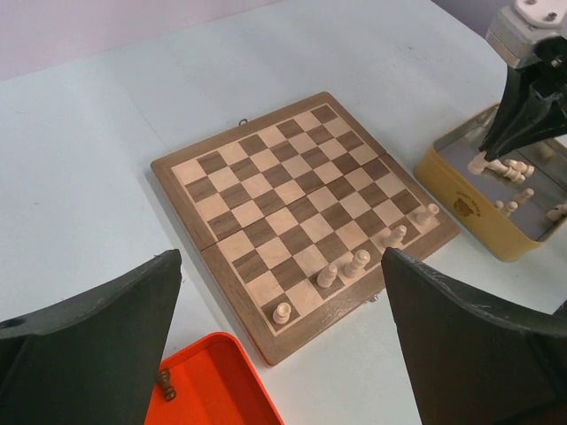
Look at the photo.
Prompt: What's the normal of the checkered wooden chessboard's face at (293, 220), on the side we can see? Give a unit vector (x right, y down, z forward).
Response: x=0.10, y=-0.50, z=-0.86

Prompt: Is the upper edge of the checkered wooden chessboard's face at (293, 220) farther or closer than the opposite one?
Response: Farther.

